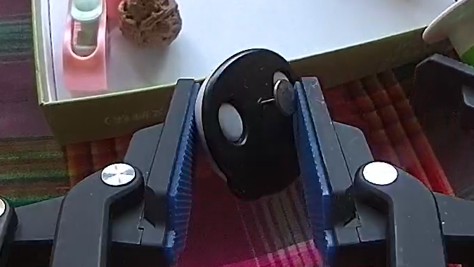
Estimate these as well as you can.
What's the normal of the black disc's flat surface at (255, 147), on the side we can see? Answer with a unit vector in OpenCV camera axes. x=0.42, y=0.06, z=-0.91
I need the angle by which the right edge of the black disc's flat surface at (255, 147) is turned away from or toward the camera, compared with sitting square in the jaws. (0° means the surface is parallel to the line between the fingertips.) away by 25°
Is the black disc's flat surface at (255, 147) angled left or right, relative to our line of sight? right
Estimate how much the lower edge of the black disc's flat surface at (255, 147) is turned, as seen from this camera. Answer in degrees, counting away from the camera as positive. 6
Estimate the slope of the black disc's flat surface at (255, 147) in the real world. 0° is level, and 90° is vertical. 31°
